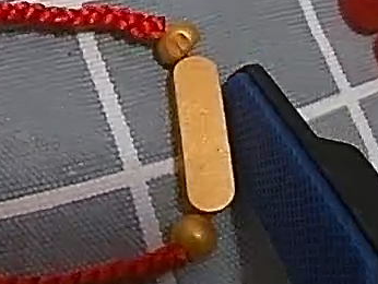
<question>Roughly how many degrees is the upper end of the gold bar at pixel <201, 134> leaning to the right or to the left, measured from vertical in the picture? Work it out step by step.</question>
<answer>Ends: upper <190, 55>; lower <210, 213>
Result: Left by 7°.</answer>
